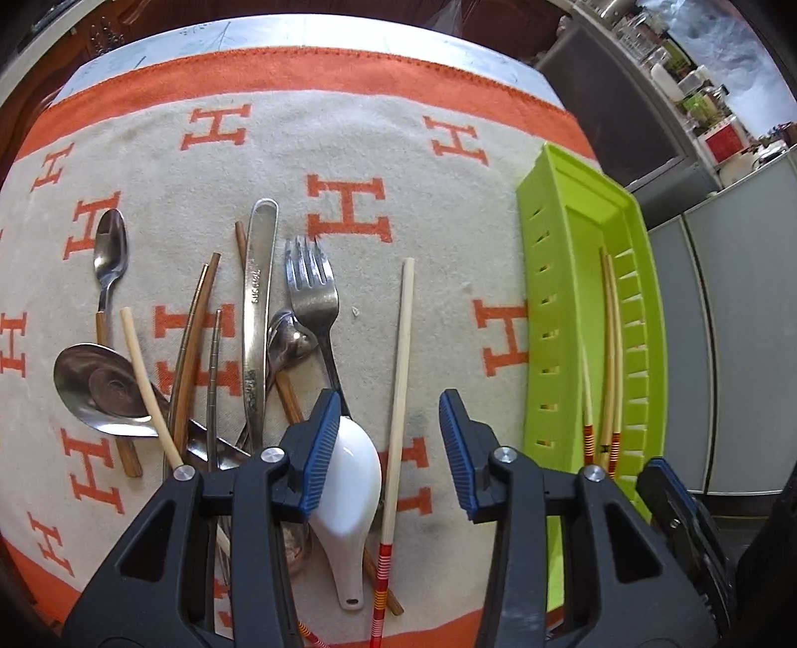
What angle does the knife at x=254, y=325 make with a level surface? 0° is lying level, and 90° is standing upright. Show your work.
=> Ends: lower x=256, y=452; upper x=267, y=198
Axis, upper to lower (right, down, forward): x=0.08, y=0.97, z=-0.24
Up: x=0.28, y=-0.19, z=-0.94
Result: 4°
